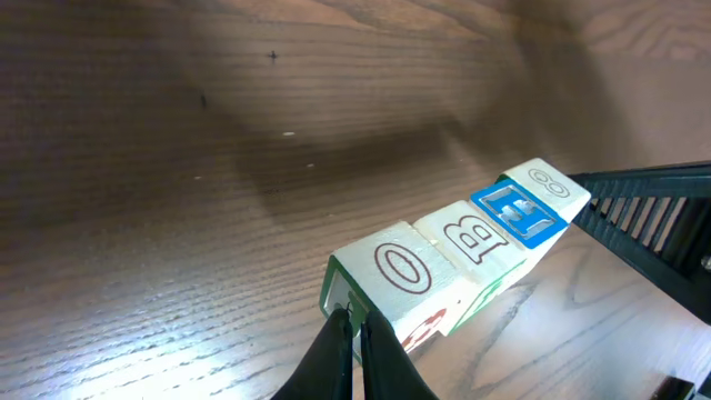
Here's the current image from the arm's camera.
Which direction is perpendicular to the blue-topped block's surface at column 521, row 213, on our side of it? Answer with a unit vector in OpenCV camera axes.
x=0.23, y=-0.69, z=-0.69
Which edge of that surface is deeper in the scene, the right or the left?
The right edge.
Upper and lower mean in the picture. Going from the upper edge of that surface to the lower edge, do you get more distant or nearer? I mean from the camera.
Nearer.
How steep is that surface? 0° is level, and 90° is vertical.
45°.
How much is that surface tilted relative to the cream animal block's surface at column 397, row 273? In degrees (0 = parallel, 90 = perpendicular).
3°.
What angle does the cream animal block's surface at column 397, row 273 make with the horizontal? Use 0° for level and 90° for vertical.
45°.
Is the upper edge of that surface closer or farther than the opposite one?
Farther.
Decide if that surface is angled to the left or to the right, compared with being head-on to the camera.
To the right.
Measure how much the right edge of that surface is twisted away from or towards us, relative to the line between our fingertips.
Away from us by 11°.
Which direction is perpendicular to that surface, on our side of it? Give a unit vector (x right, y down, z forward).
x=0.19, y=-0.67, z=-0.72
